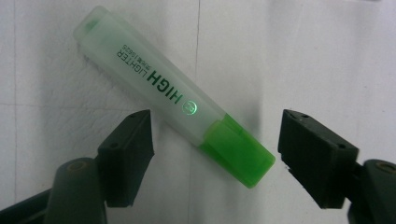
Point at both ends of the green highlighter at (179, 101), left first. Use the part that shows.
(85, 18) and (263, 174)
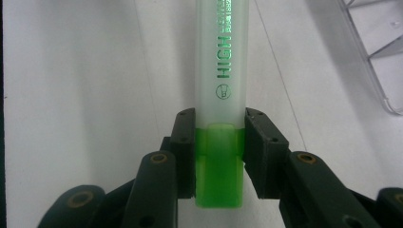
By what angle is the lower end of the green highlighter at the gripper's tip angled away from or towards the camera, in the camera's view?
3° away
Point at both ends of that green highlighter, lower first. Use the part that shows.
(215, 208) and (225, 0)
